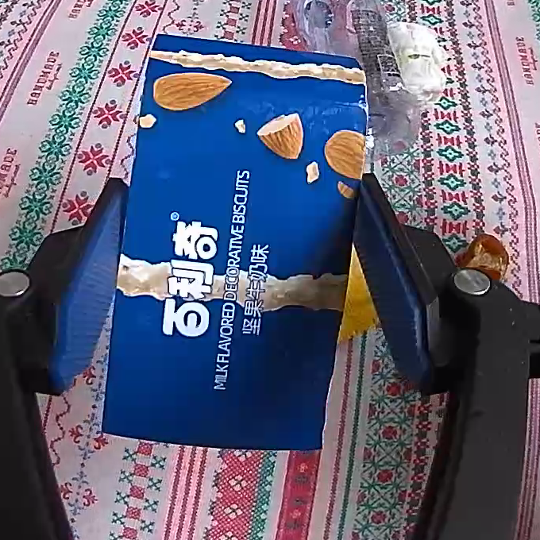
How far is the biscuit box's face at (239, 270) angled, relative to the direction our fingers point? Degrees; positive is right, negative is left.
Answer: 4
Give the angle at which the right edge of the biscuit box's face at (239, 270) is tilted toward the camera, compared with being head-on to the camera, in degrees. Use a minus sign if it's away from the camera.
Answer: -4
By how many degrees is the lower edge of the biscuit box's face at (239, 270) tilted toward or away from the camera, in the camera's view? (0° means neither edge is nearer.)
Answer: Away by 7°.
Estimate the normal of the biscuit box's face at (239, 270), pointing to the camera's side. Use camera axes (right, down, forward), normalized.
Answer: x=0.12, y=0.12, z=-0.99
